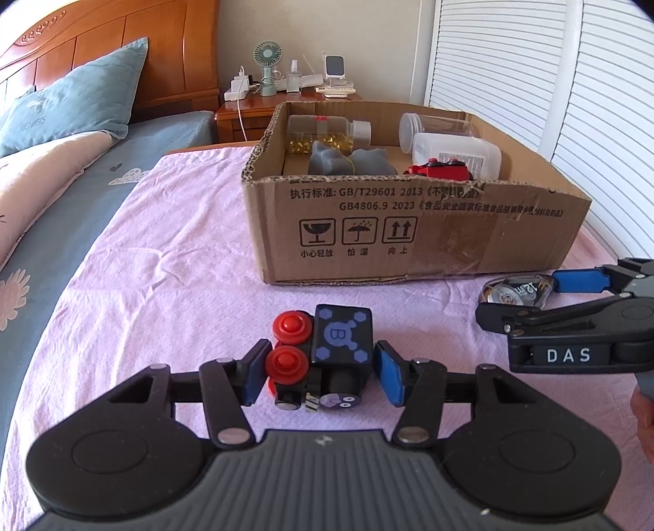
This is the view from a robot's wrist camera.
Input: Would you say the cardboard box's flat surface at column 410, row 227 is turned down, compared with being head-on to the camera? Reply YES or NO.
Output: YES
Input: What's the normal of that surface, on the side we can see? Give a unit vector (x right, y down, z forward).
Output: x=0.07, y=0.66, z=-0.75
